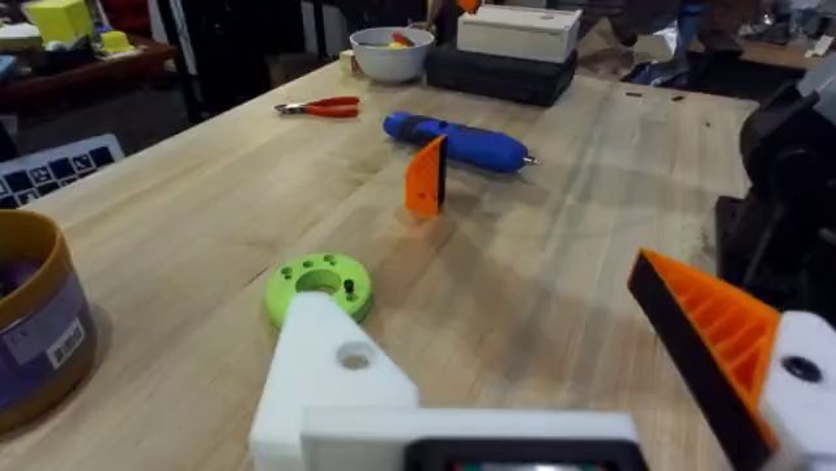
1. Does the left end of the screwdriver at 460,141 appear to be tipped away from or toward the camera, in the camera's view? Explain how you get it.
Ends: left 384,118; right 537,163
Axis, right to left (right, down, forward): [-0.79, -0.35, 0.50]
Result: away
